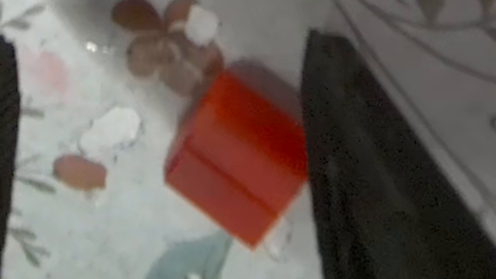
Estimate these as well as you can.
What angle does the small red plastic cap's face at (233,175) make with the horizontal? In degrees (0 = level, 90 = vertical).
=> 3 degrees.
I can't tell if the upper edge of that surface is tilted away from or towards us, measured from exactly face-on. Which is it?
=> Towards.
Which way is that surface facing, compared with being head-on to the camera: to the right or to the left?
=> Left.
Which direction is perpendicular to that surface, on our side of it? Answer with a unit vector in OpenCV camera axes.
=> x=-0.10, y=0.63, z=-0.77
